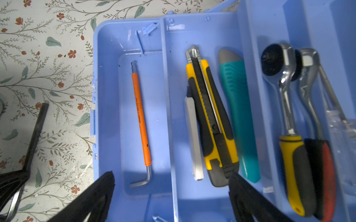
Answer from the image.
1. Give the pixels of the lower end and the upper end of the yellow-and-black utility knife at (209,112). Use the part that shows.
(229,186) and (191,46)
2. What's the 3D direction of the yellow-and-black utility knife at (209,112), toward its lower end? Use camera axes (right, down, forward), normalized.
x=0.24, y=0.96, z=-0.13
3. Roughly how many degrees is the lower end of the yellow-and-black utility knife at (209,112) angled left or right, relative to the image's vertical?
15° right
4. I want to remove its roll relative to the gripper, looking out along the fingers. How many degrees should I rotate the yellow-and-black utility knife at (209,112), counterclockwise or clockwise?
Turn it 16° clockwise
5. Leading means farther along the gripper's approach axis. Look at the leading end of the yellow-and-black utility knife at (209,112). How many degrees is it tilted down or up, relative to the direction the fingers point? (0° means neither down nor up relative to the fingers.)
54° up
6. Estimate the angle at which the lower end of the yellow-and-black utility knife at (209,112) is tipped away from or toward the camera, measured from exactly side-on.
4° toward
